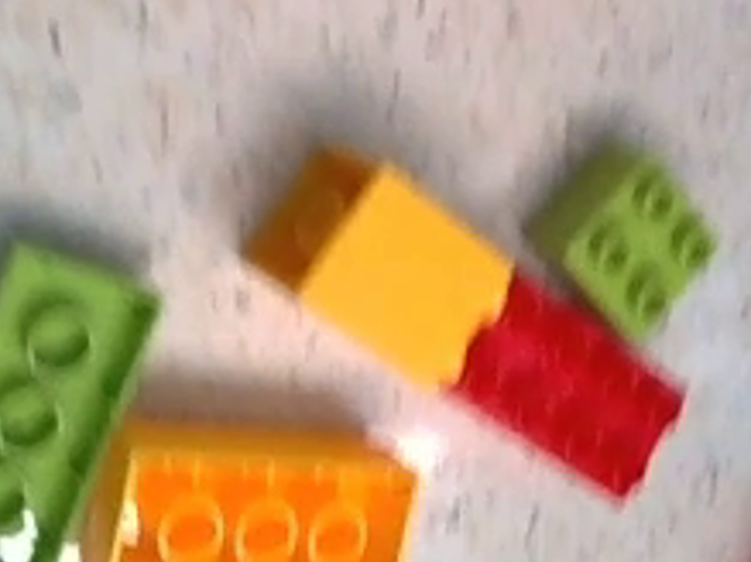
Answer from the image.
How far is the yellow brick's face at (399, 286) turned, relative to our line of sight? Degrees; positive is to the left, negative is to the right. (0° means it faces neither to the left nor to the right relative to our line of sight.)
-27
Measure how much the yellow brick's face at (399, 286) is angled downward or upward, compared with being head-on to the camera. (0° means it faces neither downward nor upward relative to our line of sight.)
down by 17°
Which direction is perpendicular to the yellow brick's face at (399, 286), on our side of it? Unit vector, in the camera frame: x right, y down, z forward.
[0.43, 0.25, -0.87]
